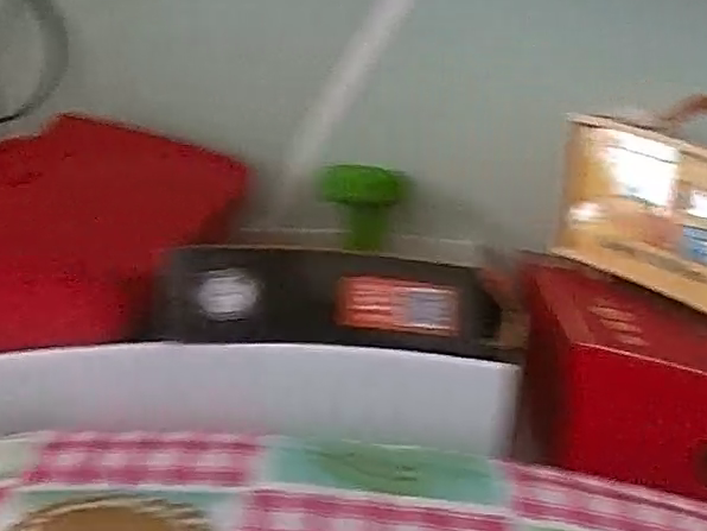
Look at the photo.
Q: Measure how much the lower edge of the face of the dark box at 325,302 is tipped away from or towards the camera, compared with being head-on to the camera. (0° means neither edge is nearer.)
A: 1° towards
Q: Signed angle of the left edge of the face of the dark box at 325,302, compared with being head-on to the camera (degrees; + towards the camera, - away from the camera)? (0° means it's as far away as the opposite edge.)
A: 1
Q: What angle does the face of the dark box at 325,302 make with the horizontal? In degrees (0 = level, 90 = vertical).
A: 71°
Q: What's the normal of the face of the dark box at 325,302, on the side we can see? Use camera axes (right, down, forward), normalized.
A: (0.06, -0.06, -1.00)
